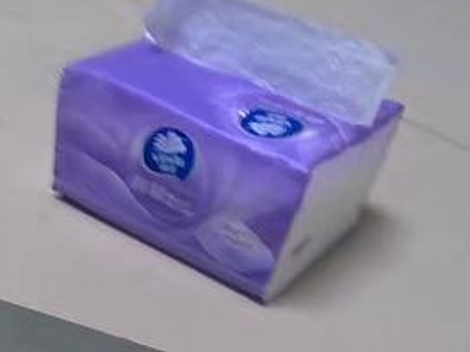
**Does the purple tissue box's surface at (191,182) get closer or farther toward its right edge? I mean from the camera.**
closer

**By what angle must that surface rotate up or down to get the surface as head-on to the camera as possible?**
turn it 17 deg up

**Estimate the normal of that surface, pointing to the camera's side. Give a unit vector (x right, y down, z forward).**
(-0.49, 0.24, -0.84)

